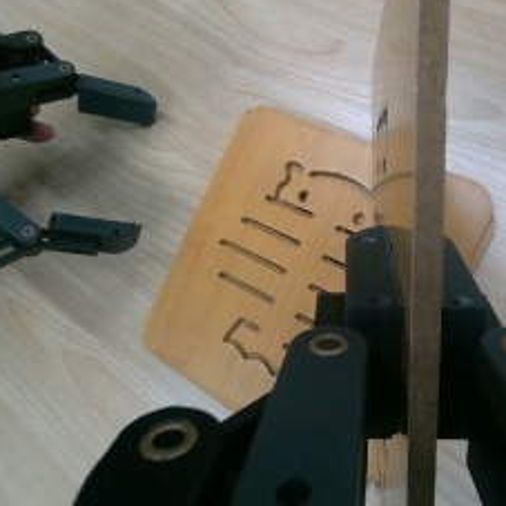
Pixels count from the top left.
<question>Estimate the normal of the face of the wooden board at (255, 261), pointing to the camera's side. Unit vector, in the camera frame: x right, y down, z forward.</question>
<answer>[-0.50, -0.16, -0.85]</answer>
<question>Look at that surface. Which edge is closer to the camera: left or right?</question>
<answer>right</answer>
